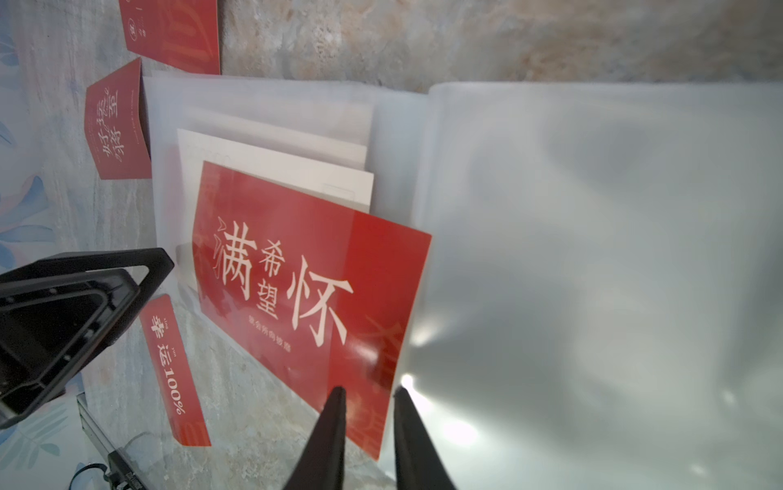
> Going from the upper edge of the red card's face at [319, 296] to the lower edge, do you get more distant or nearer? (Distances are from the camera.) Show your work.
Normal (right, down, forward): (-0.45, 0.16, -0.88)
Result: More distant.
